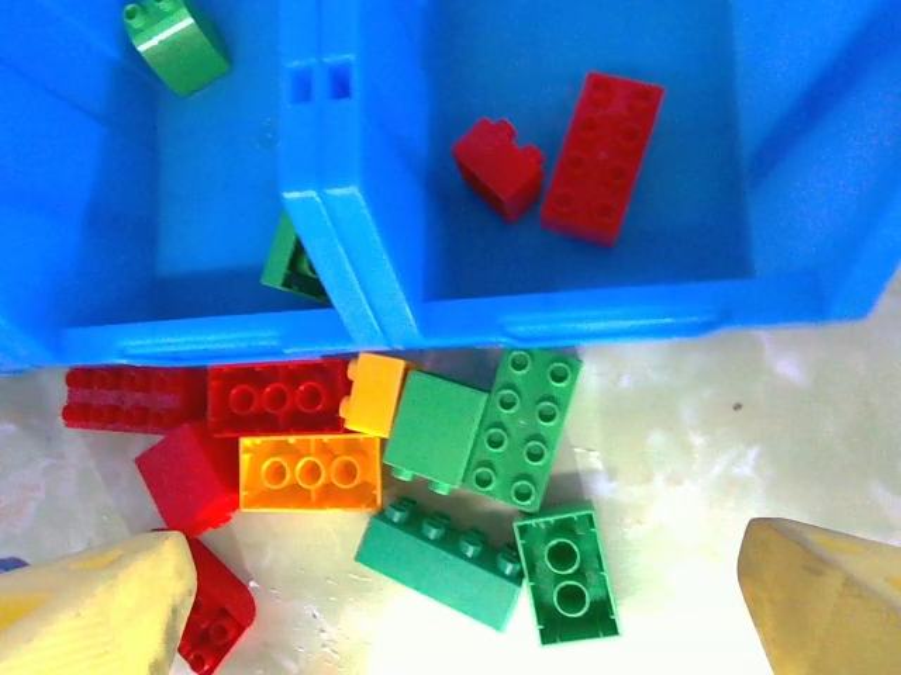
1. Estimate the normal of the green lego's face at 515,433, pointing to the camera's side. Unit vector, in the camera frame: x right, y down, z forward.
(-0.20, -0.08, -0.98)
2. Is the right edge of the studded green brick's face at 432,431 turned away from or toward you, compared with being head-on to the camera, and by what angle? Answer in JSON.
{"direction": "toward", "degrees": 13}
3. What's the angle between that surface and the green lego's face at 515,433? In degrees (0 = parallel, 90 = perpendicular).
1°
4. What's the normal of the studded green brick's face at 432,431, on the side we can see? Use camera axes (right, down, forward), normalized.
(-0.19, -0.09, -0.98)
